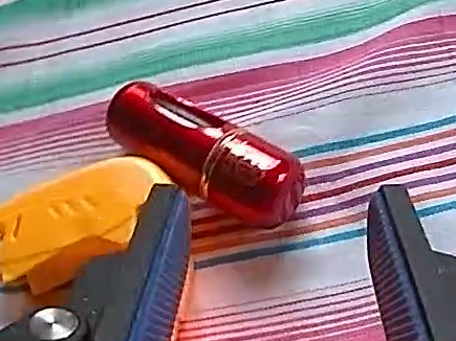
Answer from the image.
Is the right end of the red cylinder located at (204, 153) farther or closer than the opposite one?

Closer.

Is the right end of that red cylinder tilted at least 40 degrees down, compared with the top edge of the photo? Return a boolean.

False

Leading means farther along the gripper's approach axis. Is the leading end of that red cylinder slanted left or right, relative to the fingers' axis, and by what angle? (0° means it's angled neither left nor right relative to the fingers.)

56 degrees left.

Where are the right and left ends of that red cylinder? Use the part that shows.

(297, 206) and (113, 97)

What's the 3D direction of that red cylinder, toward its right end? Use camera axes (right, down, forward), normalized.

x=0.78, y=0.46, z=-0.43

